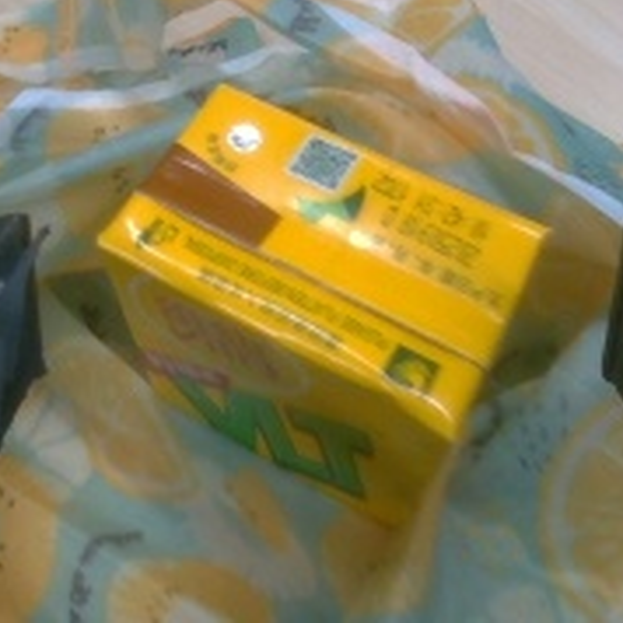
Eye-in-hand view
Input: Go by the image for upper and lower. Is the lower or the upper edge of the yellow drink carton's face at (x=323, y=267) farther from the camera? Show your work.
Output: Normal (right, down, forward): x=0.00, y=-0.40, z=-0.92
Result: the upper edge
